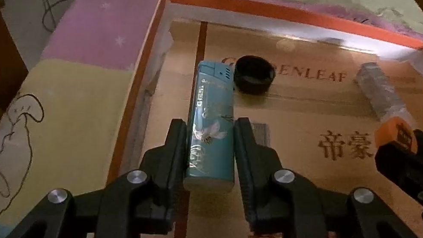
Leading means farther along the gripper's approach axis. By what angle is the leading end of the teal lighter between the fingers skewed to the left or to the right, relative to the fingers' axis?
5 degrees right
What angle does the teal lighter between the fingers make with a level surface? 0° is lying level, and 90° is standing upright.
7 degrees
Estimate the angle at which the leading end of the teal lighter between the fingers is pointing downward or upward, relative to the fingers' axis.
23 degrees up
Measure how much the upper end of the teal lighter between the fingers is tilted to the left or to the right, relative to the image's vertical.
5 degrees right
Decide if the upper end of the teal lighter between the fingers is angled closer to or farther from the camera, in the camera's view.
Farther
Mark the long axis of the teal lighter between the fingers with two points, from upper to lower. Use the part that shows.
(217,61) and (205,191)
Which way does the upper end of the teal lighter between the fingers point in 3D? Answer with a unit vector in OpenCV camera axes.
[0.07, -0.78, 0.63]
